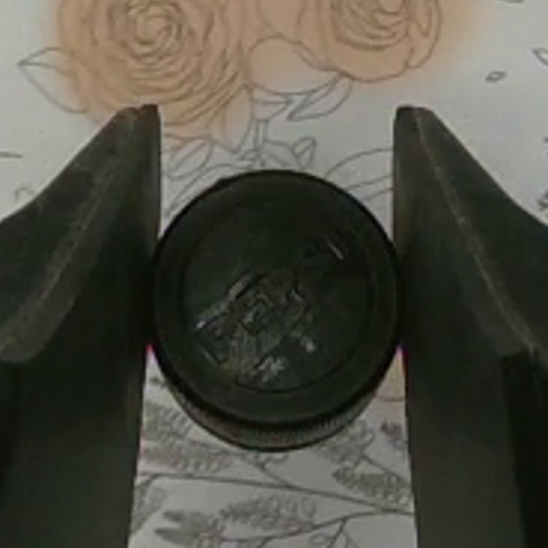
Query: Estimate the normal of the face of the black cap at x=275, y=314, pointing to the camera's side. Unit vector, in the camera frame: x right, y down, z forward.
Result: x=-0.04, y=-0.23, z=-0.97
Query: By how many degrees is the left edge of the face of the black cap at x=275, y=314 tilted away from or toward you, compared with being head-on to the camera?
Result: Away by 2°.
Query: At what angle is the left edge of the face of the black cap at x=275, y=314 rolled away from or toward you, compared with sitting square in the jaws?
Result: Away by 1°.
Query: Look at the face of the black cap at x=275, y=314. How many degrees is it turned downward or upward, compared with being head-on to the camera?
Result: Up by 11°.
